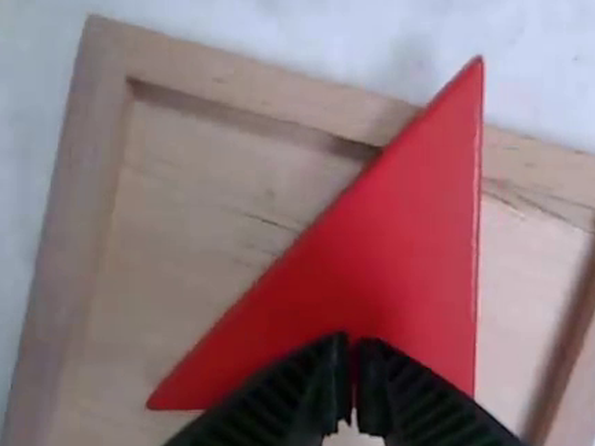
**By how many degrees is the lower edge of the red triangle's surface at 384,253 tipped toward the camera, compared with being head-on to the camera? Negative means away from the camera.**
-19

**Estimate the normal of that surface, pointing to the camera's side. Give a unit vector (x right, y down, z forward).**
(-0.21, 0.28, -0.94)

